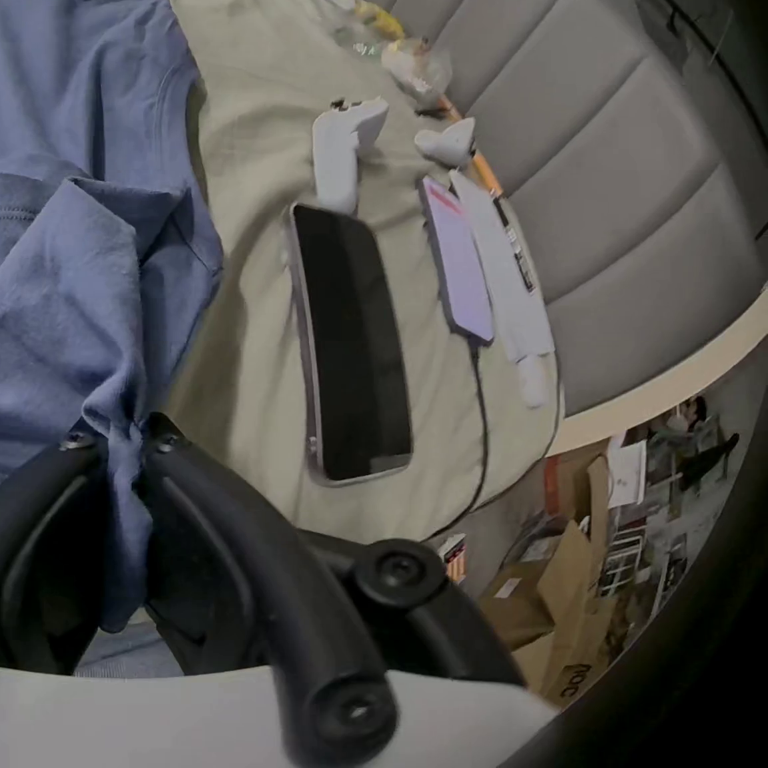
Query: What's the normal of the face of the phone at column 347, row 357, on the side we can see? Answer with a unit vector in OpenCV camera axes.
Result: x=0.75, y=-0.18, z=-0.64
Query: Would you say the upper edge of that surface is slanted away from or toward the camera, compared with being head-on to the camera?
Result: Away
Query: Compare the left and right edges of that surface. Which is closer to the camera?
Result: Left
